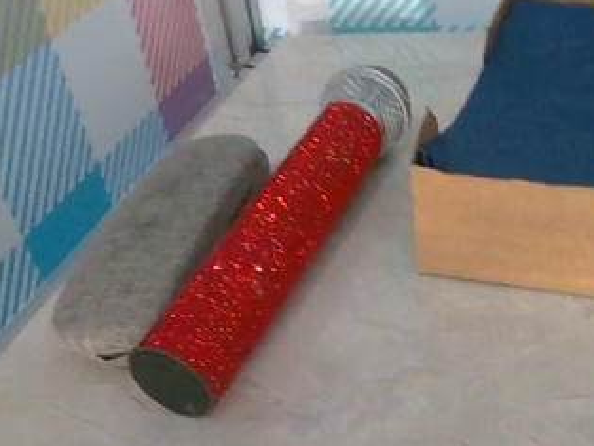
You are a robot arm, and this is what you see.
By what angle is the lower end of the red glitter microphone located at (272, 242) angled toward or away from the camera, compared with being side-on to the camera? 45° toward
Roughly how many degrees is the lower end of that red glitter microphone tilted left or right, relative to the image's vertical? 35° left
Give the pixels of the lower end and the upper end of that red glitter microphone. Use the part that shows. (158, 402) and (392, 73)
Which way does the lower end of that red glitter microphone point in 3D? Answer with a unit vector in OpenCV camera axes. x=-0.42, y=0.59, z=-0.69
